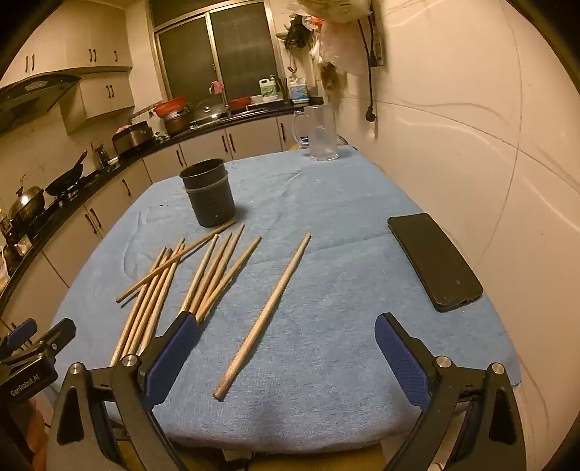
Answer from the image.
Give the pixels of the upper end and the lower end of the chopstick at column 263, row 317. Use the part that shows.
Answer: column 310, row 233 and column 215, row 398
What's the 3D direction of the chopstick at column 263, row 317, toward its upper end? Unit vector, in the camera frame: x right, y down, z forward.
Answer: x=0.36, y=-0.54, z=0.76
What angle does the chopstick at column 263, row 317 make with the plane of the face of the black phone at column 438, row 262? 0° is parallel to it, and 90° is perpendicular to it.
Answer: 5 deg
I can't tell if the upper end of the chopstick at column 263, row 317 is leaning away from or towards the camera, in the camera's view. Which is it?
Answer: away from the camera
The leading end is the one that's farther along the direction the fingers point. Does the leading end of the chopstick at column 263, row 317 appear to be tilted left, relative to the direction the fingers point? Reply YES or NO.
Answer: NO
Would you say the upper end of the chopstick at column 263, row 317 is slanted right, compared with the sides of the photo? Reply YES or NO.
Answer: YES
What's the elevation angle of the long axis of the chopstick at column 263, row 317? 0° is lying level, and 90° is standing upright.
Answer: 3 deg
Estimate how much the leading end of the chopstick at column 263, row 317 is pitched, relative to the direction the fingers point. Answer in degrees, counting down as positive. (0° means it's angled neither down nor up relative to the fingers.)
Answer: -25
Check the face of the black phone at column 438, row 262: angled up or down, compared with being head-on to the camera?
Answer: up
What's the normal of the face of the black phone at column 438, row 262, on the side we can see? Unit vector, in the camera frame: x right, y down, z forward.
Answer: x=-0.16, y=-0.78, z=-0.61
